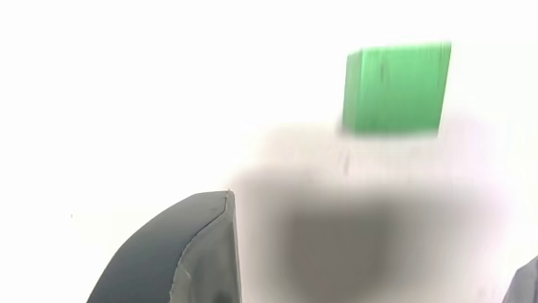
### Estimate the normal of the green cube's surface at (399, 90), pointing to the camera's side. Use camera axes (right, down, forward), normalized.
x=-0.05, y=0.21, z=-0.98

